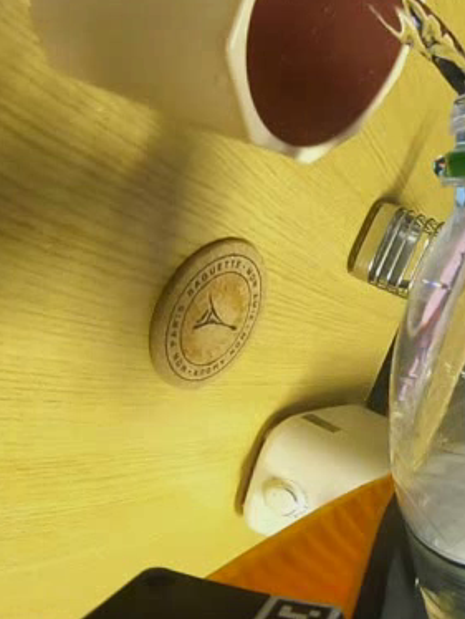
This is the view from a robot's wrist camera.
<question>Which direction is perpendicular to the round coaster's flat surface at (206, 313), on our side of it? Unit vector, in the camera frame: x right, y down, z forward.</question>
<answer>[0.78, 0.30, -0.54]</answer>
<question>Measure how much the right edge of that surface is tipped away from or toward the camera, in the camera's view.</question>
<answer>Away by 53 degrees</answer>
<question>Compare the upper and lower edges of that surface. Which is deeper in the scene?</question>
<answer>Lower</answer>
